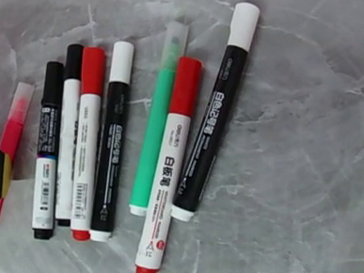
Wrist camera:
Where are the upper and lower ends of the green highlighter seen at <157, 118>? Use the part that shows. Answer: <178, 22> and <135, 214>
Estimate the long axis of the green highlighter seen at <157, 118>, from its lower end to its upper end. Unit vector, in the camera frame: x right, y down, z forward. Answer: [0.21, -0.97, 0.13]
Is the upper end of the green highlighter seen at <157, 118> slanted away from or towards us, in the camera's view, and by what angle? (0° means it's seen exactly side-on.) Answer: away by 10°
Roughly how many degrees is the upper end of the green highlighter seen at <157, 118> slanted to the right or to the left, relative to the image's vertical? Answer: right by 12°
